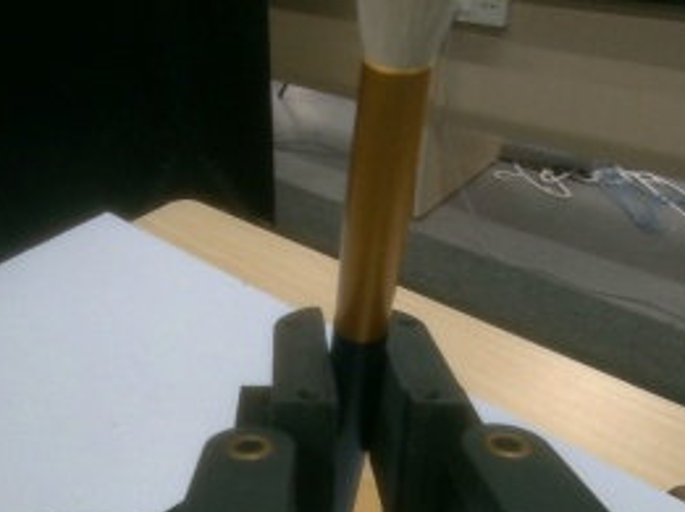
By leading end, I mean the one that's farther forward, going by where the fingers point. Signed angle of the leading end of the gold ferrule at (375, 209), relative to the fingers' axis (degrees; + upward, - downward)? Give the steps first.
Ends: lower (357, 341); upper (395, 66)
Axis, upper to lower (right, down, forward): [-0.09, 0.88, 0.47]
Fingers: [-0.09, -0.21, 0.97]
Result: -73
